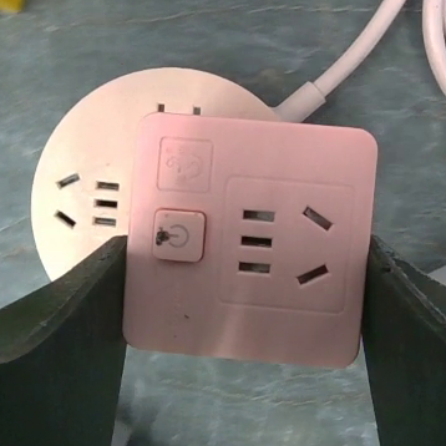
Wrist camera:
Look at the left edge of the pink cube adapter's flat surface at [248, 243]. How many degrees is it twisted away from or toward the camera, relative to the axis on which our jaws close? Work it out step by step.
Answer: Normal (right, down, forward): [-0.08, 0.08, -0.99]
Line between the fingertips: [1.00, 0.00, -0.05]
Result: Away by 1 deg.
